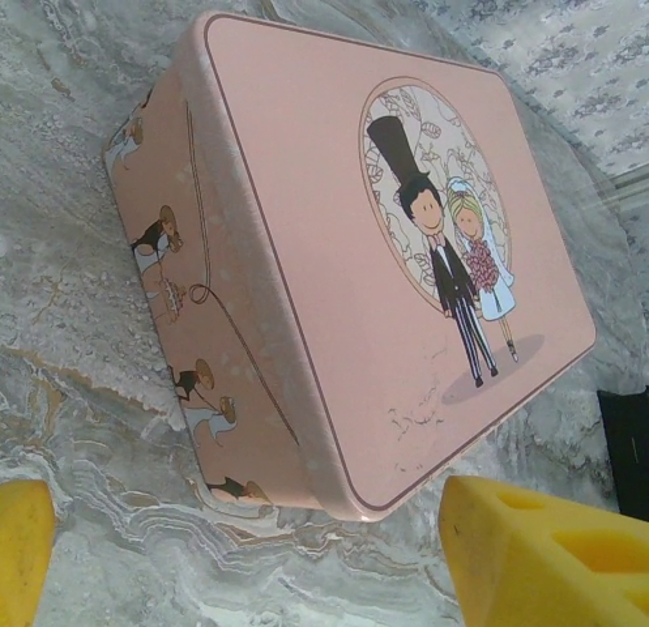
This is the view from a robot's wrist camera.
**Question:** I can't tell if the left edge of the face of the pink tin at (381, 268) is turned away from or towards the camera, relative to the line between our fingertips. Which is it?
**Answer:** towards

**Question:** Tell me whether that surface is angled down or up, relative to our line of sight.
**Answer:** up

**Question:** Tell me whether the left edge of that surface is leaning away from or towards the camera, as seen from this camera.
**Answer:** towards

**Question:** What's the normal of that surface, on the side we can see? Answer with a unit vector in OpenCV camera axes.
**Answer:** x=0.70, y=-0.23, z=-0.67

